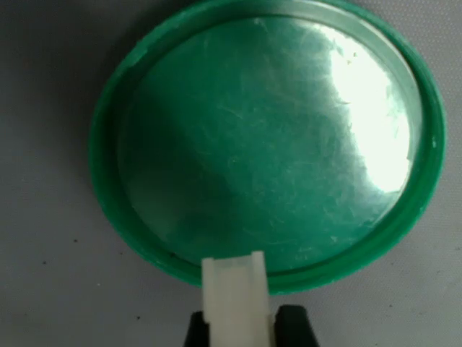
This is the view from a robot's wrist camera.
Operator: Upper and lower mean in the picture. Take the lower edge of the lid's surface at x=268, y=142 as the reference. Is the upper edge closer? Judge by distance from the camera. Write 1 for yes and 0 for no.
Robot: 1
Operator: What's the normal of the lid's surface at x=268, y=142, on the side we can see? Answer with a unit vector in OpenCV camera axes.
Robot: [0.01, 0.50, -0.87]
